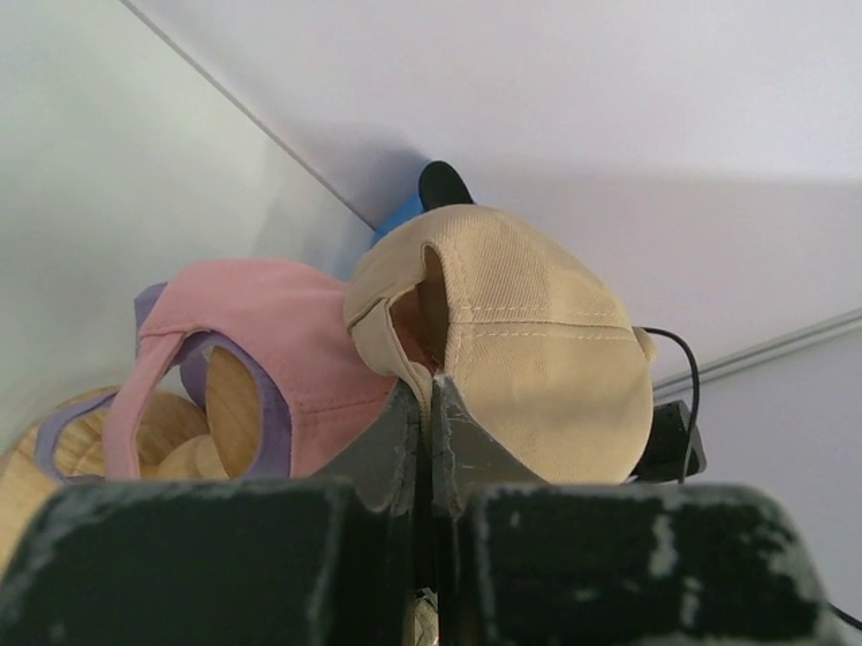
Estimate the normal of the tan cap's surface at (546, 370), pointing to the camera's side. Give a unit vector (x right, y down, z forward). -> [0.51, -0.15, -0.85]
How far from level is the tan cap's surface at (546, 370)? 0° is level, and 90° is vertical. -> 30°
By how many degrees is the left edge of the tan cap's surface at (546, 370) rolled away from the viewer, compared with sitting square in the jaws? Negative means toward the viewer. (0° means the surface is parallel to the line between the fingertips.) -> -31
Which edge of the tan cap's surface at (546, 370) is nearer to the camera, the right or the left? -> Left
